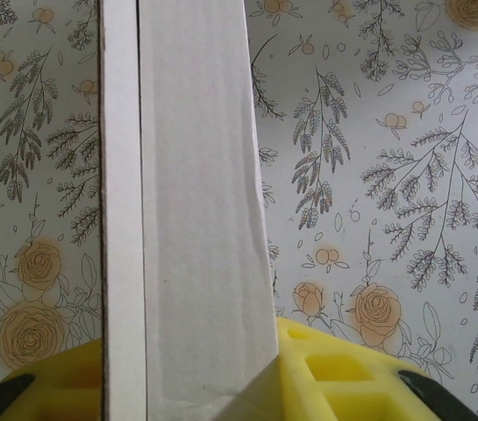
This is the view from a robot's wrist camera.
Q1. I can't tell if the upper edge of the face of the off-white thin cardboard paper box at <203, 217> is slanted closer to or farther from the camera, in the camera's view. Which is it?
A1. farther

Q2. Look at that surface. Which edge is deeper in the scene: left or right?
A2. right

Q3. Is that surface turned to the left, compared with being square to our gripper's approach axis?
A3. no

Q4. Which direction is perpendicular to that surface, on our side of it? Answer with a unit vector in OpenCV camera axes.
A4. [0.31, -0.21, -0.93]

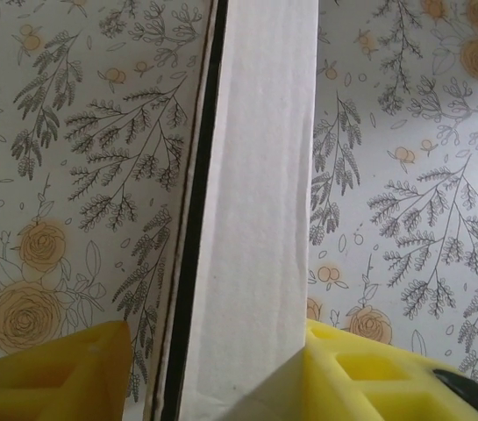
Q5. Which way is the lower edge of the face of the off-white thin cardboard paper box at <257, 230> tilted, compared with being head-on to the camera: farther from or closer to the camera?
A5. closer

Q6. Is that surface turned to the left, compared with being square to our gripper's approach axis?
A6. no

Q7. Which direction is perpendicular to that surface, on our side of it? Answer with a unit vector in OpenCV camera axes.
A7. [0.26, -0.24, -0.94]

